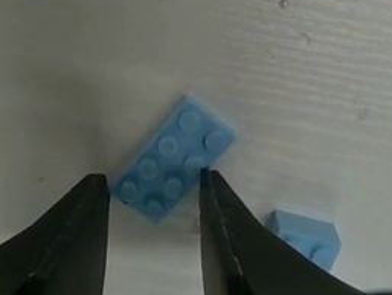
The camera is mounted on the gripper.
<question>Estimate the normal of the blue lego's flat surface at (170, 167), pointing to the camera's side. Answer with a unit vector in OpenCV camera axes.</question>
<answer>[0.00, 0.37, -0.93]</answer>
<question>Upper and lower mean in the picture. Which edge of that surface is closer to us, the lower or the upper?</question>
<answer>the upper edge</answer>
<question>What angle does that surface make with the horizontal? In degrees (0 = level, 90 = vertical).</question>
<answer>2 deg</answer>
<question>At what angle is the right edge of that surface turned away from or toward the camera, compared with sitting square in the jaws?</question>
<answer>2 deg toward the camera</answer>
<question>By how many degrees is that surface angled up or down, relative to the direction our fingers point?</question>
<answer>32 deg up</answer>
